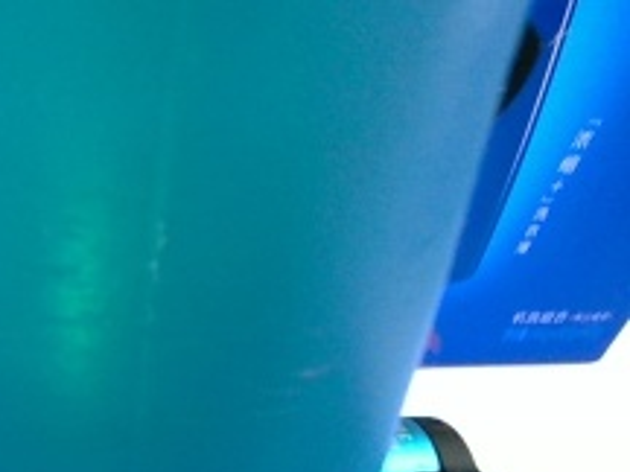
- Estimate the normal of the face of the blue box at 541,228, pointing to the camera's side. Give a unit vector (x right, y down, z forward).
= x=0.41, y=0.43, z=-0.81
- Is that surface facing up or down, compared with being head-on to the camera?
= down
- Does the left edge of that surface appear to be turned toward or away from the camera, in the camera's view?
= toward
